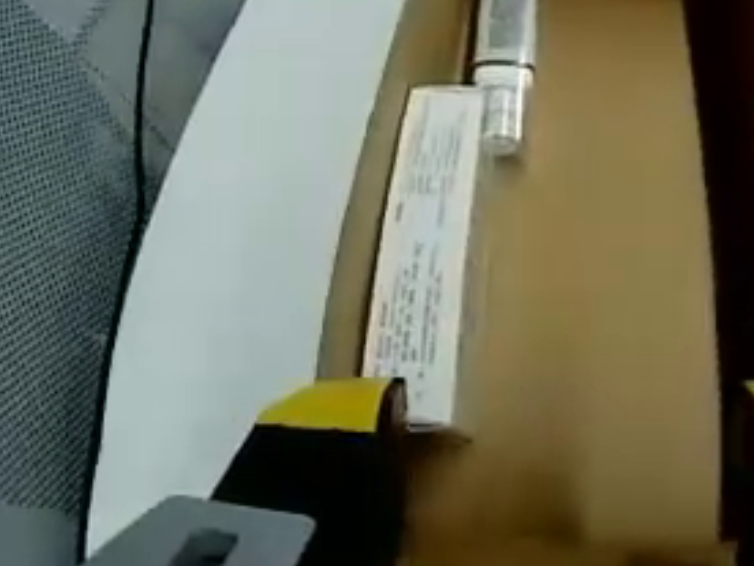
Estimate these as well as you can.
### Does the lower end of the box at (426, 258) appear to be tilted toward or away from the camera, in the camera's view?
toward the camera

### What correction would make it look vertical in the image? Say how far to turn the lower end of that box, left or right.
turn it right by 5°

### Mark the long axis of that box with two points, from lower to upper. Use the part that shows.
(415, 430) and (445, 85)

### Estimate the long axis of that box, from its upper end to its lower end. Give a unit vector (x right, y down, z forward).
(-0.12, 0.94, -0.30)

